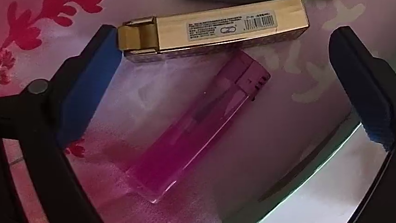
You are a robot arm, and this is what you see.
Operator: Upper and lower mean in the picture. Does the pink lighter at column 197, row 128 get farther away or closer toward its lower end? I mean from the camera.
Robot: Farther away.
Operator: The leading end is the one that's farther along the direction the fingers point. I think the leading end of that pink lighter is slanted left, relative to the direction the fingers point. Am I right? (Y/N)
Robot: N
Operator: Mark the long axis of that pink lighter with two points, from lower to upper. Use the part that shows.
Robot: column 137, row 191 and column 253, row 59
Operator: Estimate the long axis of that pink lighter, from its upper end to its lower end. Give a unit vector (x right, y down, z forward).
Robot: (-0.63, 0.77, 0.08)
